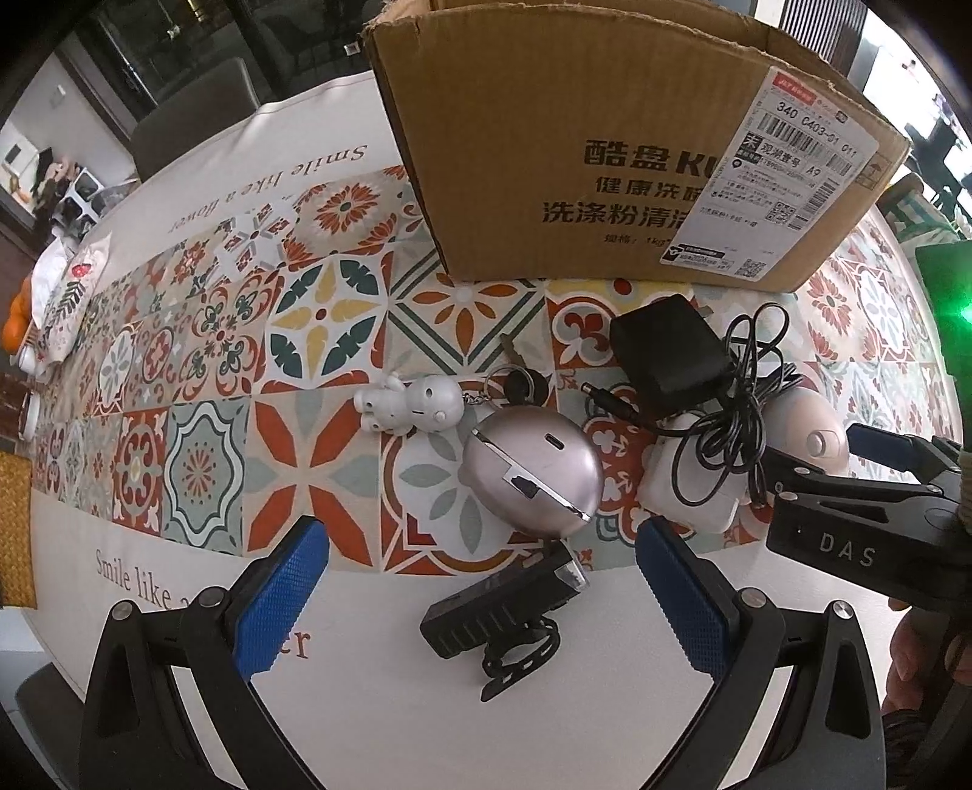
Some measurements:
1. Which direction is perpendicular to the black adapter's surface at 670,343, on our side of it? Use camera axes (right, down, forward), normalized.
x=-0.26, y=-0.45, z=-0.85
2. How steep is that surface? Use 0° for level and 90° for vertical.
13 degrees
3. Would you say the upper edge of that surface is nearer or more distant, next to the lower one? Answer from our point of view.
More distant
